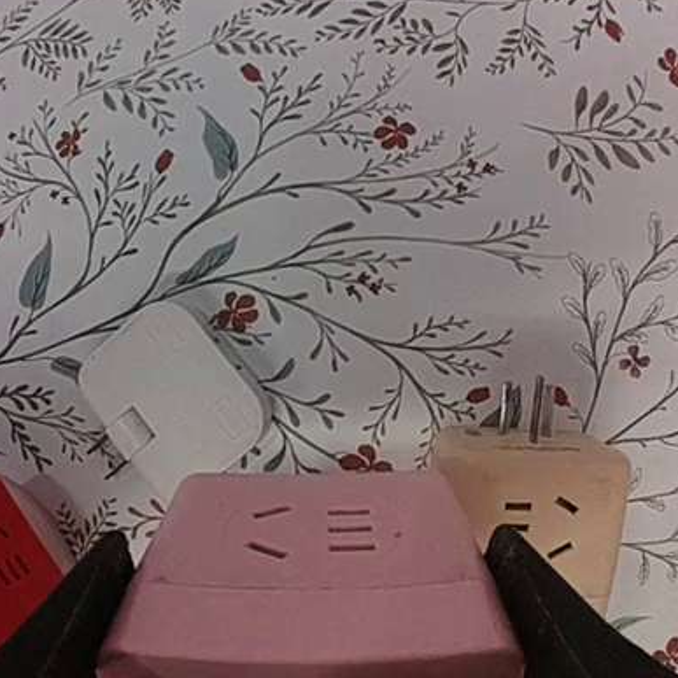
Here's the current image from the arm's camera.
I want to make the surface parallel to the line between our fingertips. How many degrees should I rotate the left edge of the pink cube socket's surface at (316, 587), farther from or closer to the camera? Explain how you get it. Normal (right, down, forward): x=-0.01, y=-0.97, z=-0.23
Line between the fingertips: x=1.00, y=-0.03, z=0.05
Result: 0 deg.
